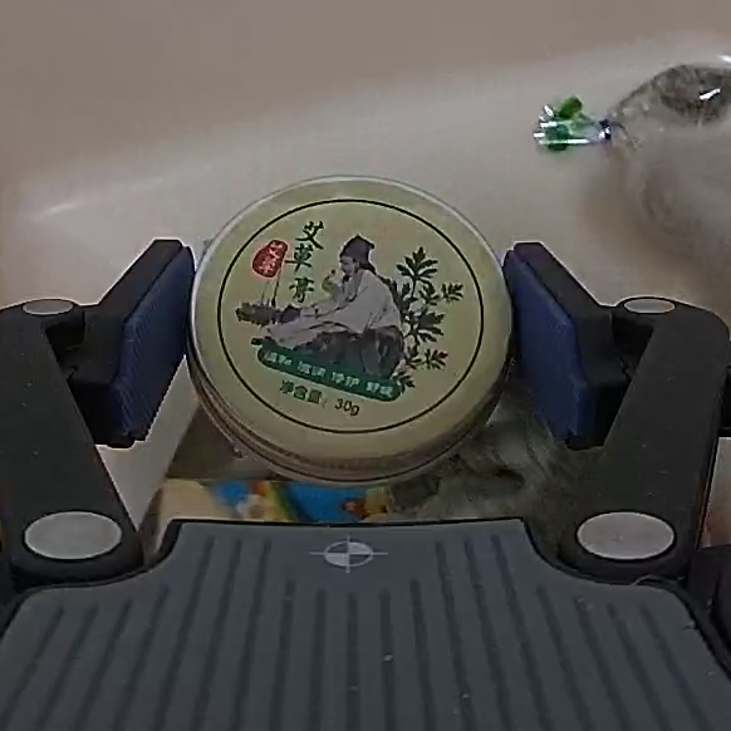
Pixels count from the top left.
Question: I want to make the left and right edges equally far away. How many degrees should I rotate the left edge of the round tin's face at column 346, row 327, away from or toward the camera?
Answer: Turn it 1° away from the camera

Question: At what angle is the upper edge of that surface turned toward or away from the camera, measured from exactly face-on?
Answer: 16° away from the camera

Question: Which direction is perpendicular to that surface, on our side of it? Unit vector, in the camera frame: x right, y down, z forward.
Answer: [0.03, -0.24, -0.97]

